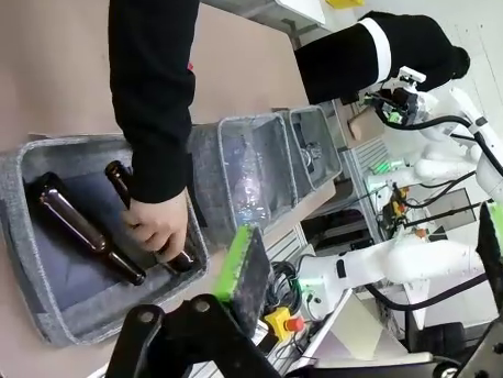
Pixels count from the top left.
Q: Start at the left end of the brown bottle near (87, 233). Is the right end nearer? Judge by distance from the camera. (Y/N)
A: N
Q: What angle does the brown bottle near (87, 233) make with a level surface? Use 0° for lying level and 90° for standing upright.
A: 6 degrees
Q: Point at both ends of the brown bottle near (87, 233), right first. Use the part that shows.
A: (142, 282) and (35, 179)
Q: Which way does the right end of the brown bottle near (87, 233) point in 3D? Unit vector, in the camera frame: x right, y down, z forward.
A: [0.46, 0.64, 0.61]
